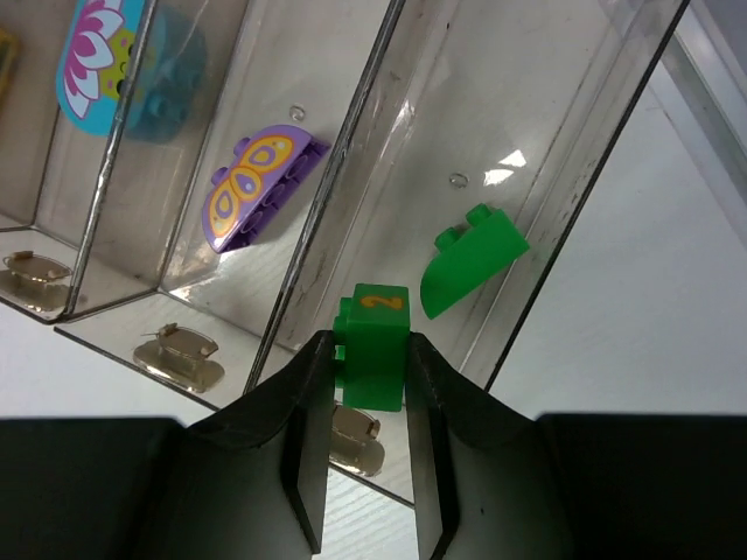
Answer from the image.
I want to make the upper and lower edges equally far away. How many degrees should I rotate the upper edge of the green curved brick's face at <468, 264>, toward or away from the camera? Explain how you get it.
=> Normal (right, down, forward): [-0.17, 0.16, -0.97]
Result: turn it away from the camera by 7°
